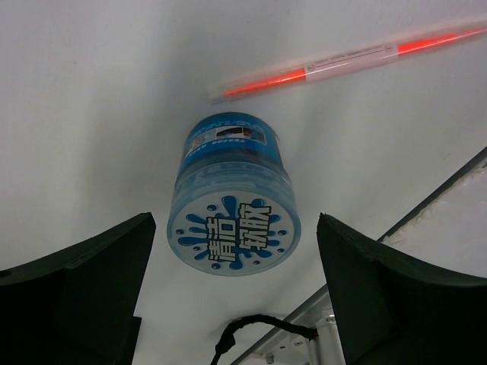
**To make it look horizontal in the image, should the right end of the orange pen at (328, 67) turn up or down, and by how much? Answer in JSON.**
{"turn": "down", "degrees": 14}

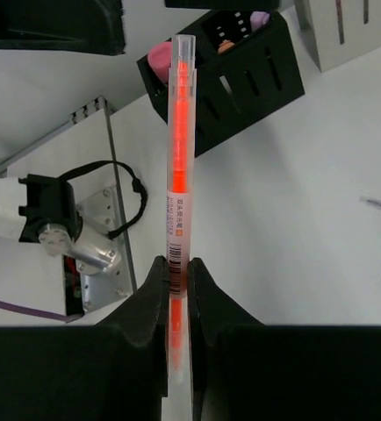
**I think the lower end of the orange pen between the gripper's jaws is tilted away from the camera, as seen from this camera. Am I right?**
Yes

